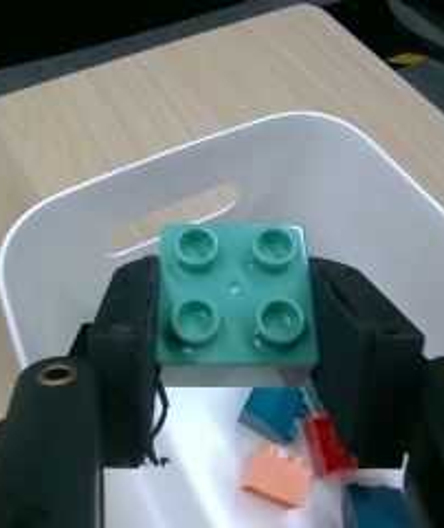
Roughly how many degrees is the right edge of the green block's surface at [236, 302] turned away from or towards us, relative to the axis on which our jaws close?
towards us by 2 degrees
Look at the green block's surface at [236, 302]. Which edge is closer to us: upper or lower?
the lower edge
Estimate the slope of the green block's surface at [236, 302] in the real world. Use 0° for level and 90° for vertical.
5 degrees
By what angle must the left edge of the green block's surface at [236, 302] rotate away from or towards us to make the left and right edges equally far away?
turn it away from us by 4 degrees
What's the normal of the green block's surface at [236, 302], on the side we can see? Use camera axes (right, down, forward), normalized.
x=0.03, y=-0.47, z=-0.88
